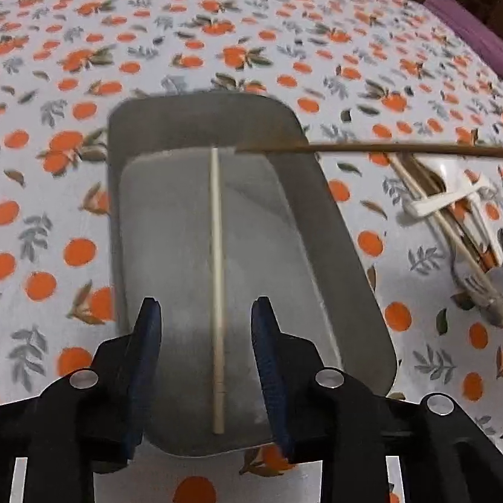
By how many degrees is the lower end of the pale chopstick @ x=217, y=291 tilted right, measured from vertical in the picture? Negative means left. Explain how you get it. Ends: lower x=219, y=434; upper x=214, y=147
Result: 1
